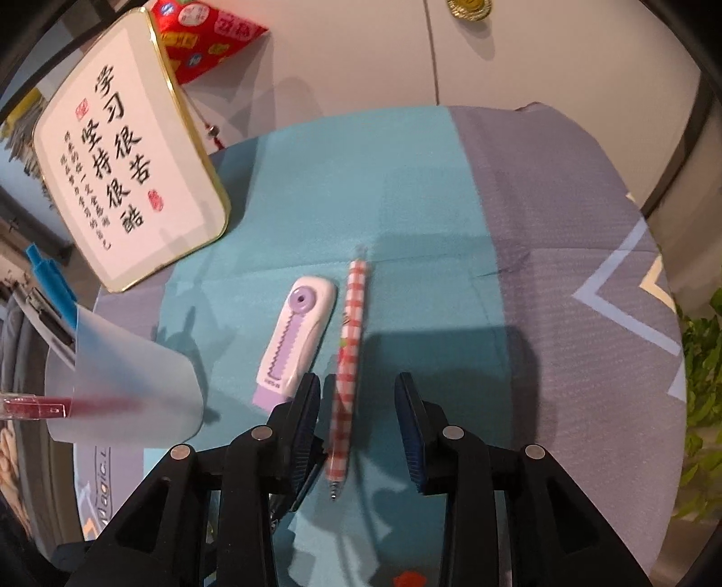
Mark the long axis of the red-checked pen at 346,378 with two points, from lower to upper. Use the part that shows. 334,499 and 359,256
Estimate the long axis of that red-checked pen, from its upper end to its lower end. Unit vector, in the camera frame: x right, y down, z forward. [-0.09, 0.92, -0.39]
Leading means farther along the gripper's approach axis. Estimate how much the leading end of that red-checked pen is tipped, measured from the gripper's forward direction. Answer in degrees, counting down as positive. -55
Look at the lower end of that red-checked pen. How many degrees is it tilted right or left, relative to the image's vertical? left by 6 deg
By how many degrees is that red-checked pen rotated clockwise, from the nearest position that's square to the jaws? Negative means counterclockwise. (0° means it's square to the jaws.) 6
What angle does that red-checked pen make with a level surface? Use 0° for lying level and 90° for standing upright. 1 deg
